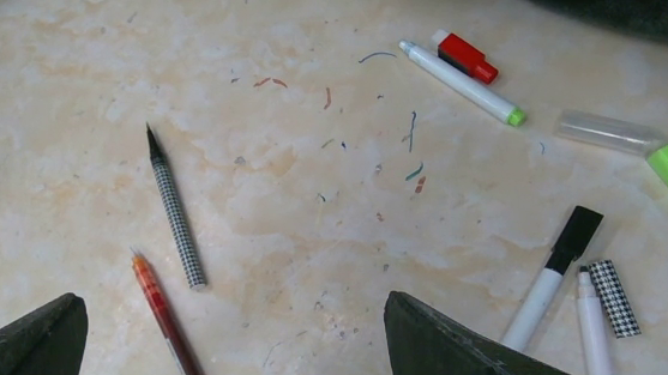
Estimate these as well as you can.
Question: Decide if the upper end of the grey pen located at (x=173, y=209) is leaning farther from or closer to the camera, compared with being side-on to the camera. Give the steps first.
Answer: Ends: upper (x=147, y=125); lower (x=199, y=290)
Axis, lower to upper (right, down, forward): [-0.39, -0.85, 0.37]
Result: farther

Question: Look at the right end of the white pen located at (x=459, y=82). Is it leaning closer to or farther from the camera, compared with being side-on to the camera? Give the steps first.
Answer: Ends: right (x=521, y=122); left (x=399, y=42)
Axis, left to right (right, down, forward): [0.70, 0.61, -0.37]
Result: closer

